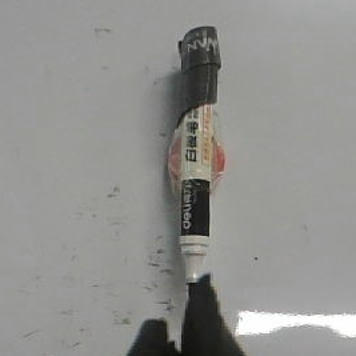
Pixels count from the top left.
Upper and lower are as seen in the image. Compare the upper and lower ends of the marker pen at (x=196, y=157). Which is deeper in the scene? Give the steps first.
Ends: upper (x=201, y=27); lower (x=193, y=283)
Axis, lower to upper (right, down, forward): (0.04, -0.97, 0.23)
Result: upper
